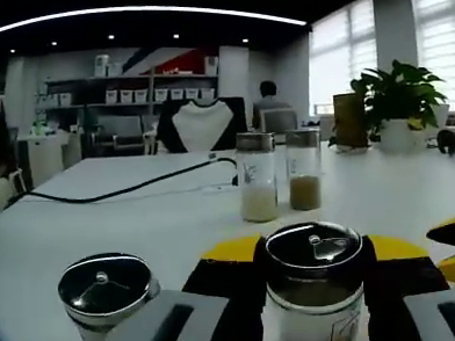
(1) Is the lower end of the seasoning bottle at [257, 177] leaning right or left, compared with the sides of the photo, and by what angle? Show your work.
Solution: Ends: lower [261, 222]; upper [254, 133]
Result: right by 5 deg
